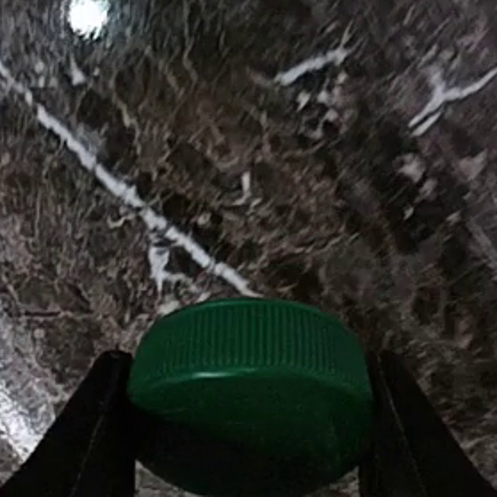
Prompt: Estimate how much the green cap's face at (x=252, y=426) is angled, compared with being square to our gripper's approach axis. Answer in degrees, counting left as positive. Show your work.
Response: Normal (right, down, forward): x=-0.01, y=0.60, z=-0.80
Fingers: x=0.00, y=-0.67, z=0.74
Result: 1

